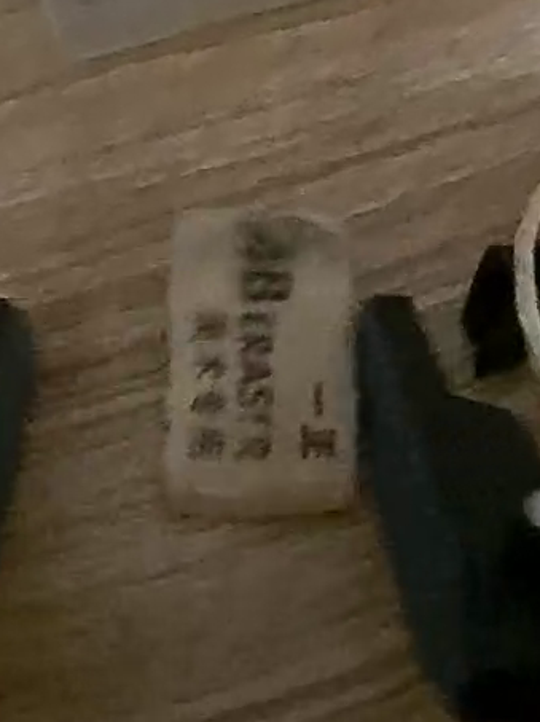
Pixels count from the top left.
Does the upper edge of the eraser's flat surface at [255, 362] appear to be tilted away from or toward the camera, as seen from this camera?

Away.

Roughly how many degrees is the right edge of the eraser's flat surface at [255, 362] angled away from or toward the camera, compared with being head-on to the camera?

Away by 3°.

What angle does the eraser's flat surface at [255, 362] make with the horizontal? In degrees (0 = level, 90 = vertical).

2°.

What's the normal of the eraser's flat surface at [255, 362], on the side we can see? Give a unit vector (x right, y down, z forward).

x=0.07, y=-0.33, z=-0.94

